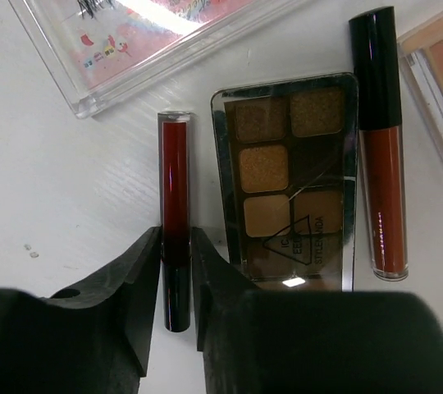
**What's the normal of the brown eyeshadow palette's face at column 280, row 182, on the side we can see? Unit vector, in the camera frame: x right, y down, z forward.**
[-0.06, 0.35, -0.93]

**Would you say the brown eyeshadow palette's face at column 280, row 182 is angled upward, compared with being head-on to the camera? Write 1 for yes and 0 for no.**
0

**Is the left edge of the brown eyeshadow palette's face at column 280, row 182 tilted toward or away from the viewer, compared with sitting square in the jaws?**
Away from the viewer.

